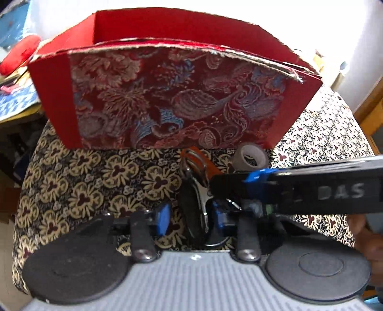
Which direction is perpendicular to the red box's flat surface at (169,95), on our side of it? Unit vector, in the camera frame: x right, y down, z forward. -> (0.16, 0.84, -0.52)
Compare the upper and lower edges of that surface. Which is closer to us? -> Upper
